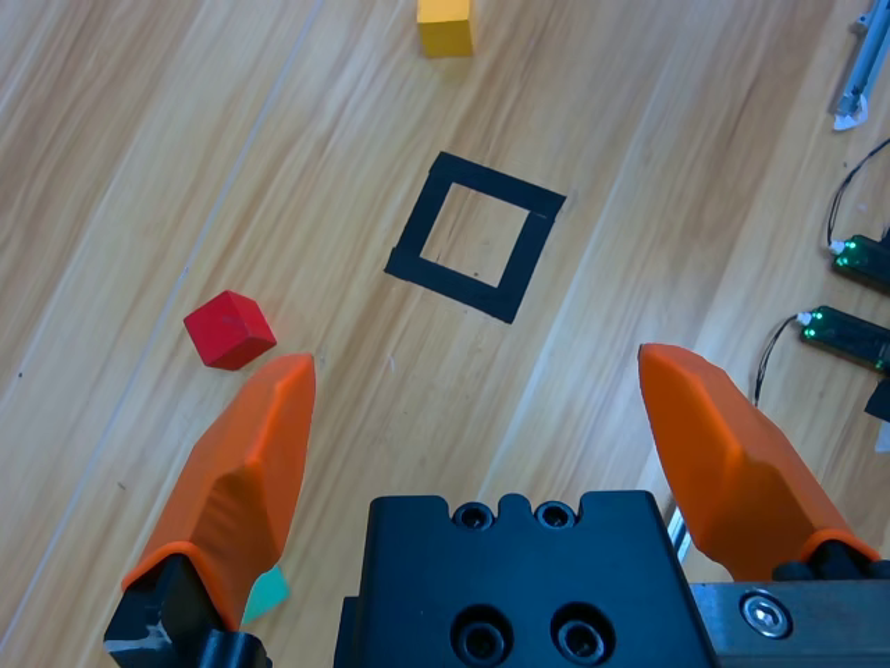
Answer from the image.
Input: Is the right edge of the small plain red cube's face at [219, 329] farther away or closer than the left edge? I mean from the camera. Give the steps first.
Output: Normal (right, down, forward): [-0.18, -0.09, -0.98]
Result: Closer.
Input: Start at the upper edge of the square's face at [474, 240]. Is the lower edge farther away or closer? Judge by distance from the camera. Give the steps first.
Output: Normal (right, down, forward): [-0.16, -0.16, -0.97]
Result: Closer.
